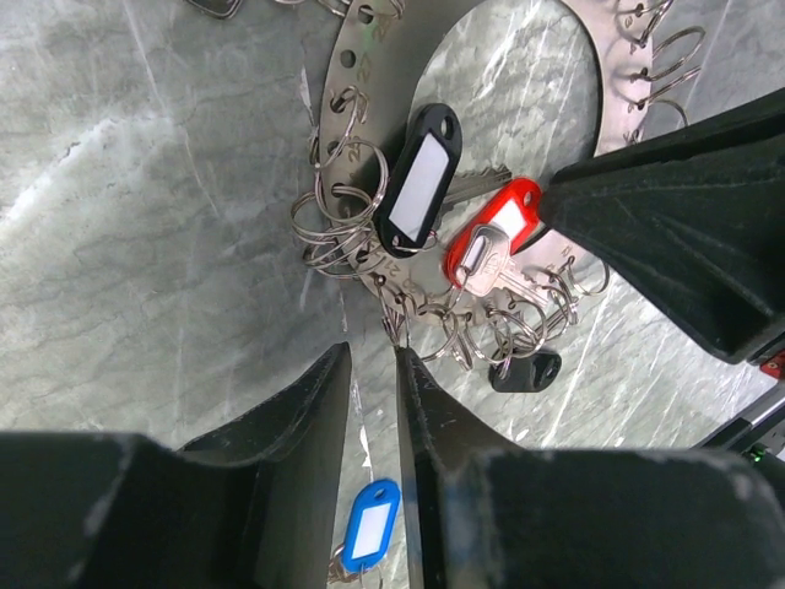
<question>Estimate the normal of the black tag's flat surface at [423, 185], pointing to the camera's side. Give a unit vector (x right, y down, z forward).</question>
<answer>[0.70, 0.15, -0.70]</answer>
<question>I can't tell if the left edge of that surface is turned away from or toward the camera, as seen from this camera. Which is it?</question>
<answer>toward</answer>
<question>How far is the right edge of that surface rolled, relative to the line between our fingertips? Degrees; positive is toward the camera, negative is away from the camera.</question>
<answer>-45</answer>
